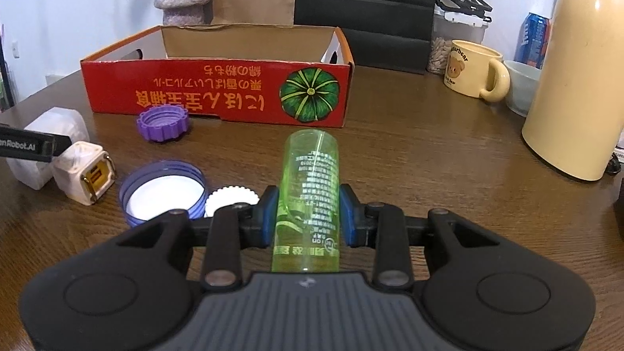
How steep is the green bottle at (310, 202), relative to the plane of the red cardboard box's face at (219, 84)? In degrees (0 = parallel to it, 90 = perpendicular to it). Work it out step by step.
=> Ends: upper (314, 129); lower (305, 274)
Axis, lower to upper (right, down, forward): x=0.05, y=-0.88, z=0.47
Other normal: x=-0.02, y=0.66, z=-0.75
Result: 69°
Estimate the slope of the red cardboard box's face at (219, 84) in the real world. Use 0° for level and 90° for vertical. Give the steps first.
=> Normal (right, down, forward): x=-0.02, y=0.66, z=-0.75
Up: x=0.06, y=-0.78, z=-0.62
Result: 87°
